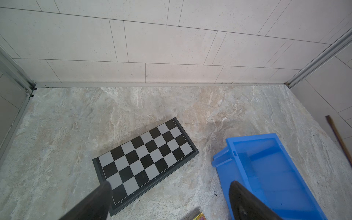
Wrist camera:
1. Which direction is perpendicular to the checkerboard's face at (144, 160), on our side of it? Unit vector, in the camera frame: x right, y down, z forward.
[0.19, -0.56, -0.81]
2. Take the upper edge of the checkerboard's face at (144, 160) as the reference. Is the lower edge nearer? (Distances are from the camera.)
Yes.
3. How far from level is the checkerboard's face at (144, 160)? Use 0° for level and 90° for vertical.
0 degrees.
